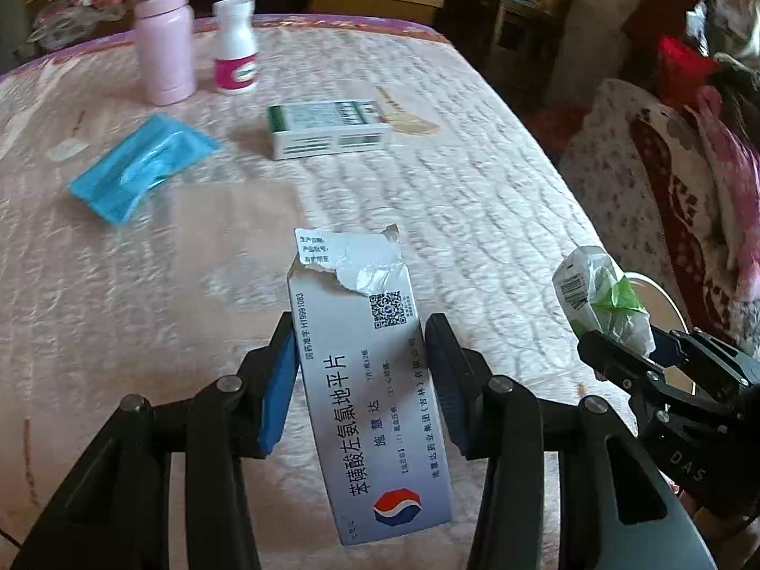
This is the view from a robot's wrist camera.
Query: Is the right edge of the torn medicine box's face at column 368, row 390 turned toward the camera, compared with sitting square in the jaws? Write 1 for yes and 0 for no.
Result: 0
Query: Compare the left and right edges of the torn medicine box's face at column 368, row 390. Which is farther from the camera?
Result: Right.
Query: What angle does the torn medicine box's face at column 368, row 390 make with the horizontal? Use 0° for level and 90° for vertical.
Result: 13 degrees.
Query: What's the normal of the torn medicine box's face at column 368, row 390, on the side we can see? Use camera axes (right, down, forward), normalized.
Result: x=0.23, y=-0.27, z=-0.93
